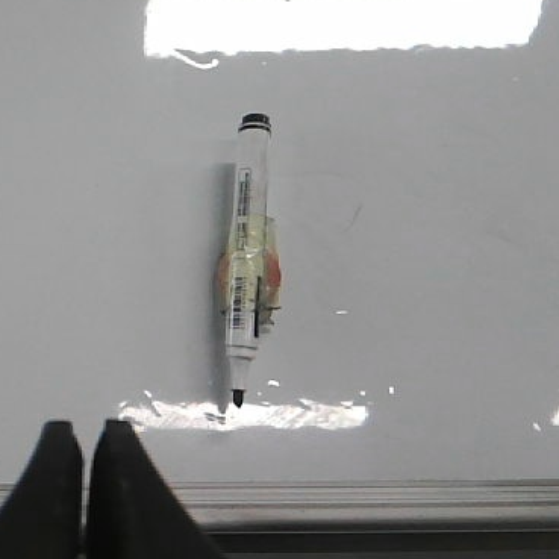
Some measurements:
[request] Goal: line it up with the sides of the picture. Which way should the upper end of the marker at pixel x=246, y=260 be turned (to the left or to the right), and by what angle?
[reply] turn it left by 3 degrees
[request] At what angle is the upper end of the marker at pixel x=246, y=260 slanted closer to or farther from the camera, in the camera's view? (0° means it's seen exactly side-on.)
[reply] farther by 15 degrees
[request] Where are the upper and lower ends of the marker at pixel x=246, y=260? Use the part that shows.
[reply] x=254, y=114 and x=238, y=406
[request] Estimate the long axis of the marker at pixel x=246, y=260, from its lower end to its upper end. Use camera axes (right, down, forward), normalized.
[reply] x=0.05, y=-0.97, z=0.23
